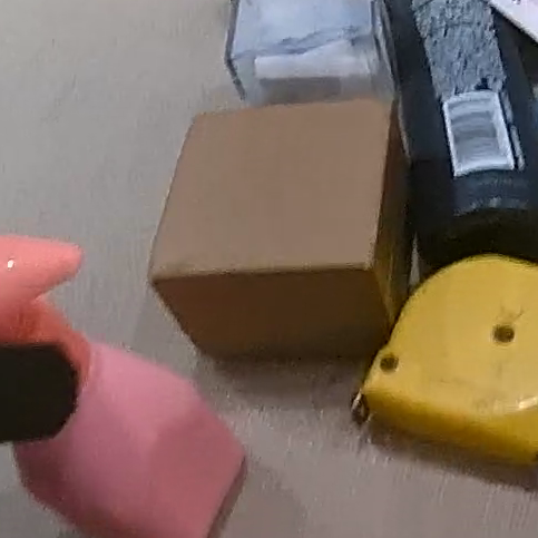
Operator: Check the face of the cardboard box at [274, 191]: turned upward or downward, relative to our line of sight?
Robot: upward
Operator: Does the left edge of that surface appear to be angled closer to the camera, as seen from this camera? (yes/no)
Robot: no
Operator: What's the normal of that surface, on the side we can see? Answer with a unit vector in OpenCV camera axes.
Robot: [-0.29, -0.56, -0.78]
